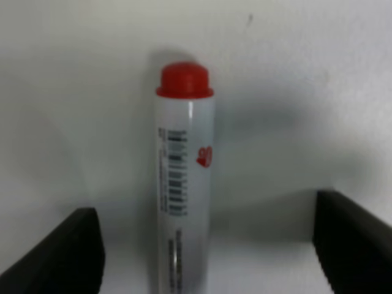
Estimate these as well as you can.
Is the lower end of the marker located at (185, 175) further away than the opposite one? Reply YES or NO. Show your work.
Ends: lower (181, 293); upper (188, 62)
Axis, upper to lower (right, down, forward): x=-0.04, y=0.94, z=0.34
Result: YES
